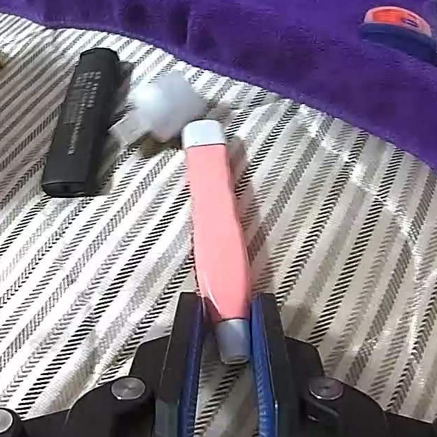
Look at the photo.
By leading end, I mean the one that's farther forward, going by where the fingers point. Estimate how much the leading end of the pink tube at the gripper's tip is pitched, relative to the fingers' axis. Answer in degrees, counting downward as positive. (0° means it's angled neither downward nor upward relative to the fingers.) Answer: -42
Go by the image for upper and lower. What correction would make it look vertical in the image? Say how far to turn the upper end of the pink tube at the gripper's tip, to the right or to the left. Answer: turn it 9° right
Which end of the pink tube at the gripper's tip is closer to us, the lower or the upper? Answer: lower
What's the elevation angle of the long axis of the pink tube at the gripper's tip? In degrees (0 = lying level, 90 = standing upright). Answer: 1°
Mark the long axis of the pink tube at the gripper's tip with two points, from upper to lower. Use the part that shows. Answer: (200, 120) and (237, 363)
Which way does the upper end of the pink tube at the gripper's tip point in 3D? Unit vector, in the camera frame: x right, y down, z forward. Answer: [-0.13, -0.86, 0.50]
